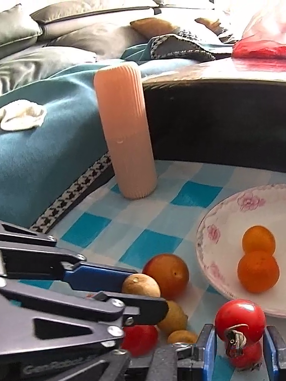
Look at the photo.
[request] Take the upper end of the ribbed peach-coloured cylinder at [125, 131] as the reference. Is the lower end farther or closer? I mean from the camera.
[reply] farther
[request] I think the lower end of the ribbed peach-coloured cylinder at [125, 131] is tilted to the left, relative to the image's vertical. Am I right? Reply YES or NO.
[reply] NO
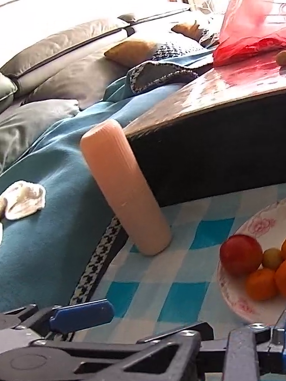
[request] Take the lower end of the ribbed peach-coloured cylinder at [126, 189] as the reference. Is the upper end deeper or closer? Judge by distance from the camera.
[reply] closer
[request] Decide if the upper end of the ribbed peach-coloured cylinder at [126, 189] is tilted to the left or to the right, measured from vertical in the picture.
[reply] left
